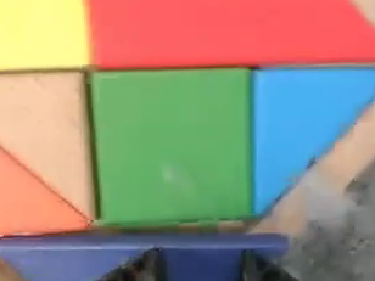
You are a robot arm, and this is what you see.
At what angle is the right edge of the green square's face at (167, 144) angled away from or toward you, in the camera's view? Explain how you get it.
Normal (right, down, forward): (0.07, 0.18, -0.98)
Result: 2 degrees away
